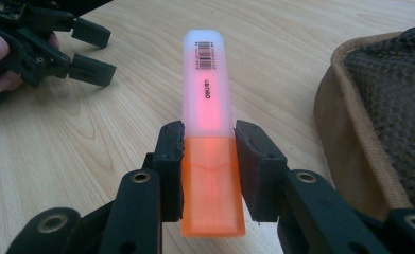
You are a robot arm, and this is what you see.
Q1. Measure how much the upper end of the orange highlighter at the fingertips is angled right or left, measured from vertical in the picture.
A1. 4 degrees left

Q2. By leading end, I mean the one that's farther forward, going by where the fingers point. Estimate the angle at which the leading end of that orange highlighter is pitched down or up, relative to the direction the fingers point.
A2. 40 degrees up

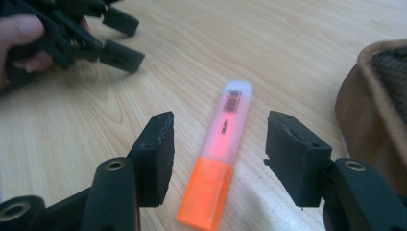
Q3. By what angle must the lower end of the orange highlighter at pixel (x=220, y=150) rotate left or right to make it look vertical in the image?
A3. turn it 16 degrees right

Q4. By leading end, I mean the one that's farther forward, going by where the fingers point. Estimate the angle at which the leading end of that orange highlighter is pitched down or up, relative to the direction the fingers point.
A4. 39 degrees up

